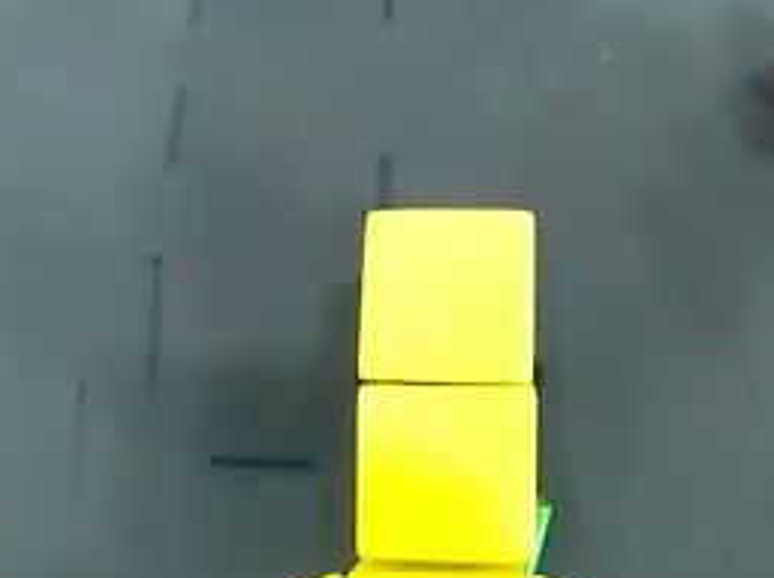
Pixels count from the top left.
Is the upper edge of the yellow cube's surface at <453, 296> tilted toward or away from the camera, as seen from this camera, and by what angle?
Away from the camera by 11°
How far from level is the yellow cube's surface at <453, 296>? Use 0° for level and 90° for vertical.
1°
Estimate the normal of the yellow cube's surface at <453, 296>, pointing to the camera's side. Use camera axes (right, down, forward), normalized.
(-0.17, -0.20, -0.96)
